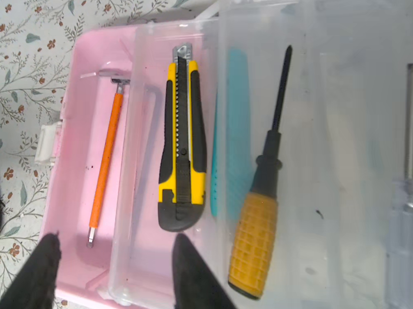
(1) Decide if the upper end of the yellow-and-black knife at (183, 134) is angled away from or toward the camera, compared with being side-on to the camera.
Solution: Away
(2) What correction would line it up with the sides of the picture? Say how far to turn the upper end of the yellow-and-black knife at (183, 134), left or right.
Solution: 0 deg
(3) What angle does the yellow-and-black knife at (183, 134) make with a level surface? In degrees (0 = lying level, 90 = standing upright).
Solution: 4 deg
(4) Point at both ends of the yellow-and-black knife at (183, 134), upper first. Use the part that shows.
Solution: (183, 42) and (182, 233)
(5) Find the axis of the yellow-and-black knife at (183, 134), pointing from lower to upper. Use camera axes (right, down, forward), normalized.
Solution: x=0.01, y=-0.98, z=0.21
